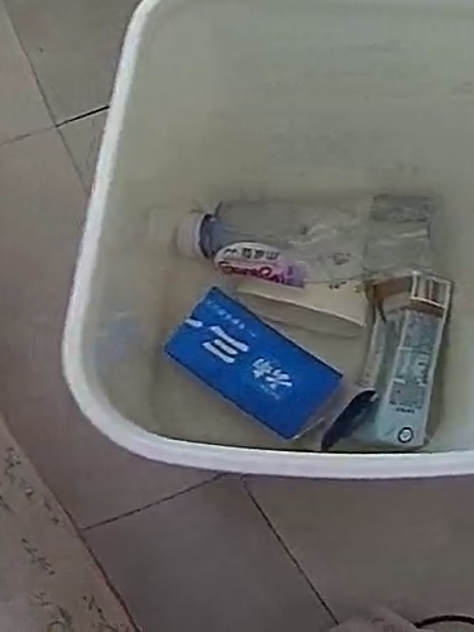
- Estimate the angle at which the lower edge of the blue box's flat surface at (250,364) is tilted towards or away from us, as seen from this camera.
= 5° away from us
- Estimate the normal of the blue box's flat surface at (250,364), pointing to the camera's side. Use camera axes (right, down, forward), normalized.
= (-0.05, 0.03, -1.00)
